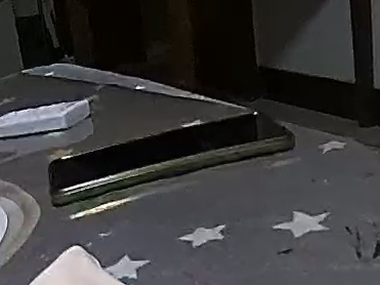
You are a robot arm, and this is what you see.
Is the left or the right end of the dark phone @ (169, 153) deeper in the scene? Right
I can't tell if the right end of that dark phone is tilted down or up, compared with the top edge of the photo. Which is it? Up
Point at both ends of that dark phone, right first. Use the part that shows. (291, 127) and (48, 186)
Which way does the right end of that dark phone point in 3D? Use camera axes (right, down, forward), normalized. (0.97, -0.20, 0.17)
